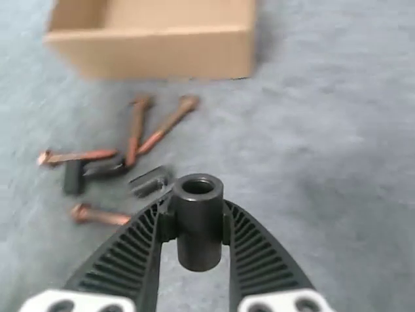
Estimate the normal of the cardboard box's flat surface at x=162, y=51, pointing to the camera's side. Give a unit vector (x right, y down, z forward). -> x=-0.10, y=0.94, z=-0.34
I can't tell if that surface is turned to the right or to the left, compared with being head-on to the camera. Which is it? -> left
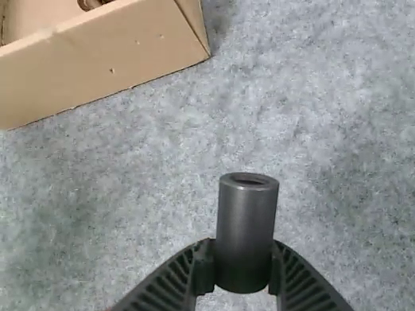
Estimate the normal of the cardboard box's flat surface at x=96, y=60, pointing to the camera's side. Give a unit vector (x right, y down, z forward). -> x=0.15, y=0.90, z=-0.42
